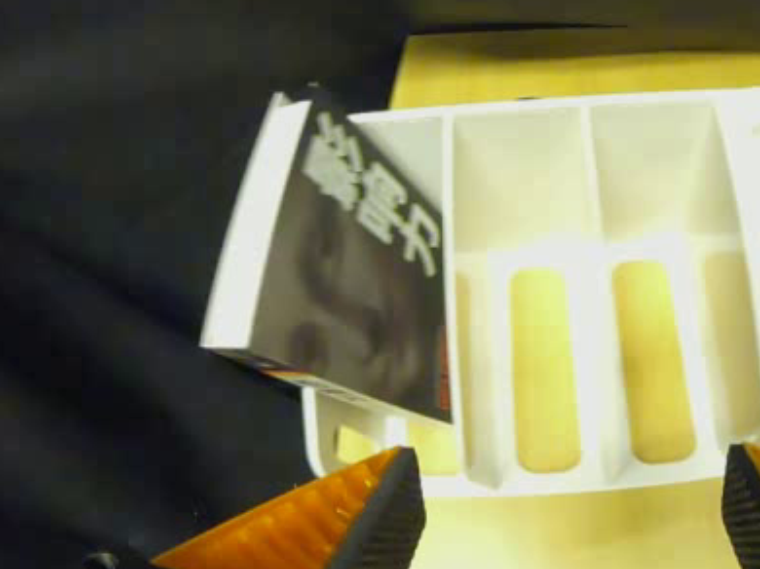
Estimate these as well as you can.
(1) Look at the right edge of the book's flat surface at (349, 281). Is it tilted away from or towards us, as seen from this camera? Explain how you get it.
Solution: Normal (right, down, forward): [0.85, -0.08, -0.52]
Result: Away from us.
